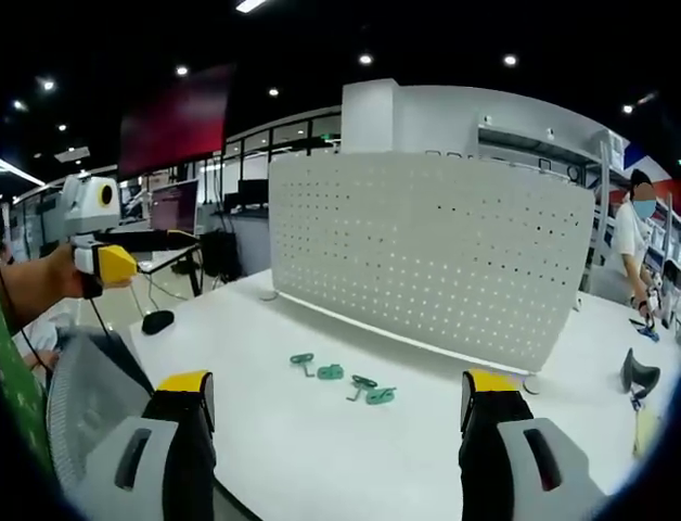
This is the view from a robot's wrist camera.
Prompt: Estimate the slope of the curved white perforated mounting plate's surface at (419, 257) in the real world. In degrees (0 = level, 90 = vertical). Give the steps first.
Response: Normal (right, down, forward): x=-0.54, y=0.25, z=-0.80
Up: x=0.04, y=-0.95, z=-0.32
Result: 90°

